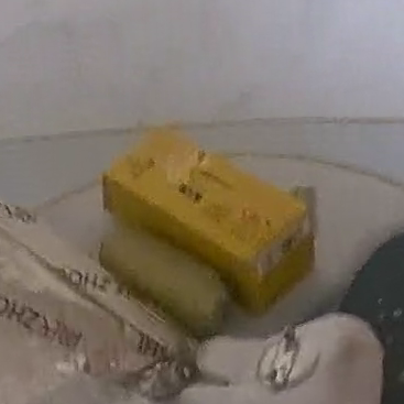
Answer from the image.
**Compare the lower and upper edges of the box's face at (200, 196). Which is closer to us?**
The lower edge.

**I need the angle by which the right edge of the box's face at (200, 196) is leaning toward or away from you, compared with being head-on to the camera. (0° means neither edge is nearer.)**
Toward me by 13°.

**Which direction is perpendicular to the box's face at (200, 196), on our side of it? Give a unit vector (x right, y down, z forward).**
x=-0.16, y=-0.69, z=-0.71

